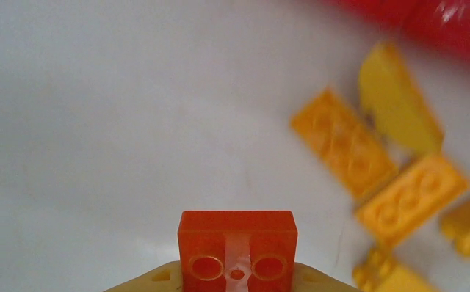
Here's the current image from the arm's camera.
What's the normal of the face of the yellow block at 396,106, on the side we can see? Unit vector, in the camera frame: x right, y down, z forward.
[-0.58, 0.32, -0.75]

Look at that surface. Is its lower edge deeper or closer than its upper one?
Deeper

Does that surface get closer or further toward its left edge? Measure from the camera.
Further

